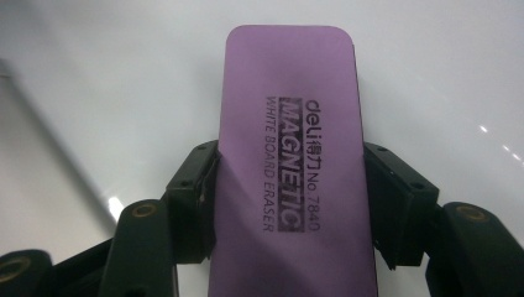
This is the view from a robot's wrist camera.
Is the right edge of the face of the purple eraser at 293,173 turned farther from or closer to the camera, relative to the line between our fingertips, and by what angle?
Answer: Closer by 1°.
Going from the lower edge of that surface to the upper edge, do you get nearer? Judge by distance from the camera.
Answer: No.
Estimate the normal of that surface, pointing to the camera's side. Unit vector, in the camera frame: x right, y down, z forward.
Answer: (-0.02, -0.28, -0.96)
